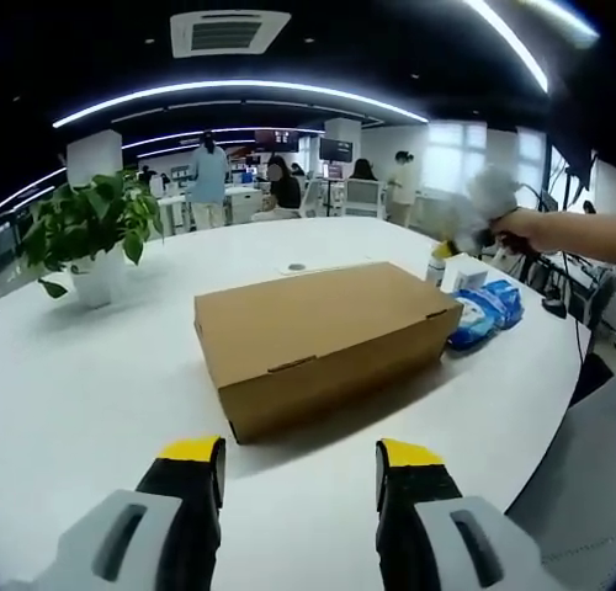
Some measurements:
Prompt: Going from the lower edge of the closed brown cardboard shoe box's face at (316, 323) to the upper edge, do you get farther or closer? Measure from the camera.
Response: farther

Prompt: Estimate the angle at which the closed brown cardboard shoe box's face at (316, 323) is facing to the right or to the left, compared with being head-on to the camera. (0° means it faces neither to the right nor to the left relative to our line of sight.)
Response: 4° to the right

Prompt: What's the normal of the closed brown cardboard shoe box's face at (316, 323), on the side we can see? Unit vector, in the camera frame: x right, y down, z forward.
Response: [0.02, -0.89, -0.46]

